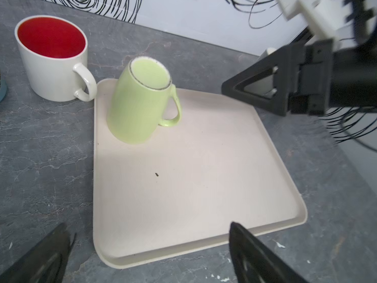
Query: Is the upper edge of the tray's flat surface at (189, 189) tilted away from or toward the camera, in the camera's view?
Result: away from the camera
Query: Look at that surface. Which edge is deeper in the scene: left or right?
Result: the right edge
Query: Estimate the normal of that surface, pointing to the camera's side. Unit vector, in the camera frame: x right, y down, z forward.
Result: (0.49, -0.47, -0.73)
